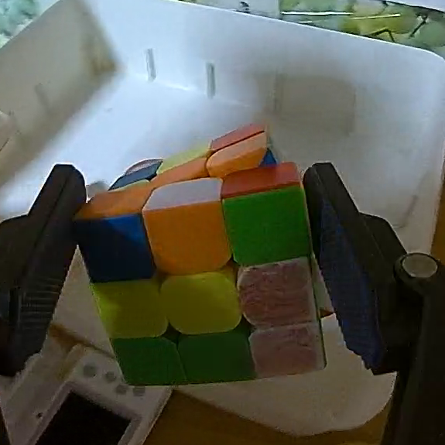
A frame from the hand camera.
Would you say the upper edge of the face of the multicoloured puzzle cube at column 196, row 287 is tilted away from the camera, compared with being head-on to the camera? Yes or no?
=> no
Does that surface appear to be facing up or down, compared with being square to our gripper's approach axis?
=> up
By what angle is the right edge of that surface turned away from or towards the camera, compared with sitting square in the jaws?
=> towards by 7°
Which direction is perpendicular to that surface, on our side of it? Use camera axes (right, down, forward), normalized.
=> [-0.06, 0.43, -0.90]
